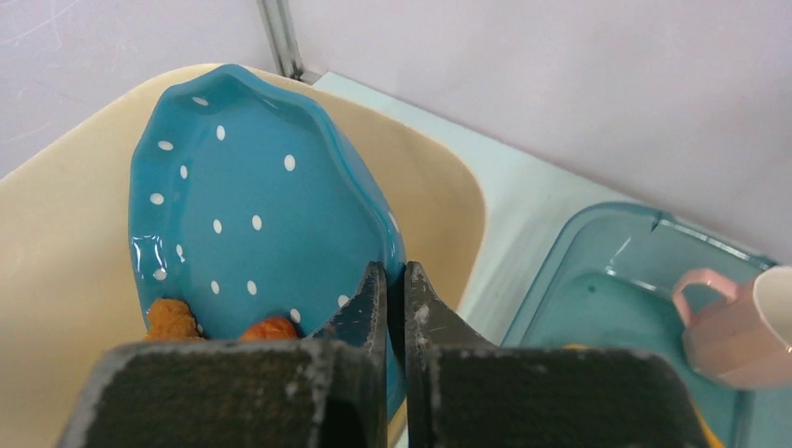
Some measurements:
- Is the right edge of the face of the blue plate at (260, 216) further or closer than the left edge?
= Closer.
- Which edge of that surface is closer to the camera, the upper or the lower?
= Upper.
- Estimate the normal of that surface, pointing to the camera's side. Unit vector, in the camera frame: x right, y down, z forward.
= (-0.54, 0.16, -0.83)
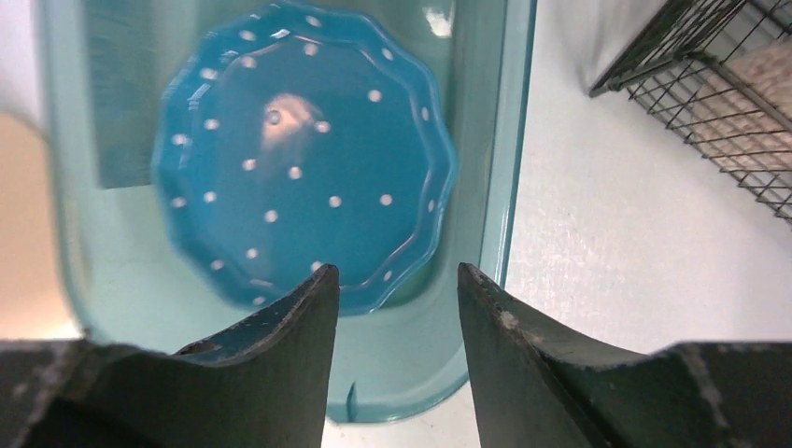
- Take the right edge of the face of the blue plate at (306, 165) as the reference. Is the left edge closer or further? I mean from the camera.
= Further.
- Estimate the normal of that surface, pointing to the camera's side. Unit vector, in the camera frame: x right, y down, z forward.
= (-0.19, 0.12, -0.97)
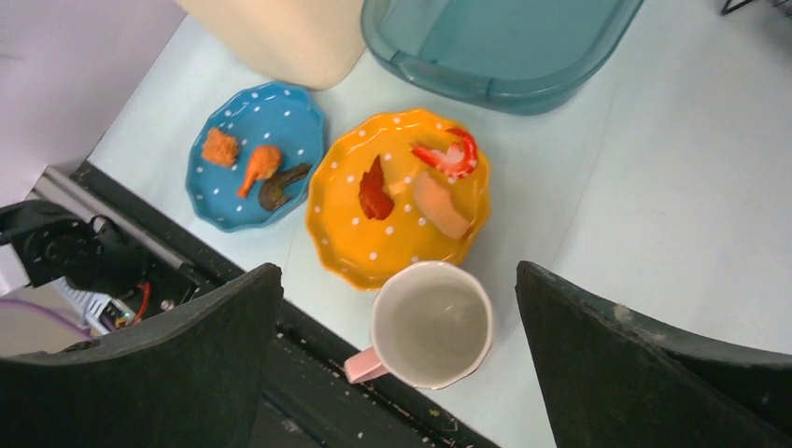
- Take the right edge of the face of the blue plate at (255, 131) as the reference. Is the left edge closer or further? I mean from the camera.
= Further.
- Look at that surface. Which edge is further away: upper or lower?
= Upper.
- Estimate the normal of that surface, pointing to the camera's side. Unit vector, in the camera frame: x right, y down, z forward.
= (-0.32, -0.31, -0.90)
